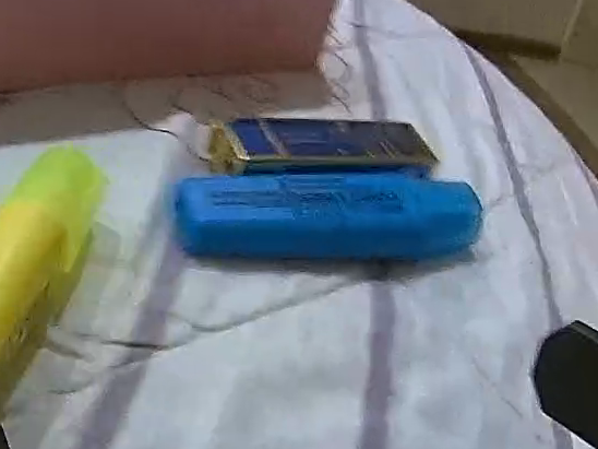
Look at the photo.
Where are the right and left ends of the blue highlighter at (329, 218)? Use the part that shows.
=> (482, 219) and (174, 219)
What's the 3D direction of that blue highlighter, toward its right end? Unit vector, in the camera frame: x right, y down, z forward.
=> x=0.87, y=-0.01, z=0.49
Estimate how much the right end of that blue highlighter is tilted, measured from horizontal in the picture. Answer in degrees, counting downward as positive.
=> 0
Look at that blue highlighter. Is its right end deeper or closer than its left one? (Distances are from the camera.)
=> Deeper.
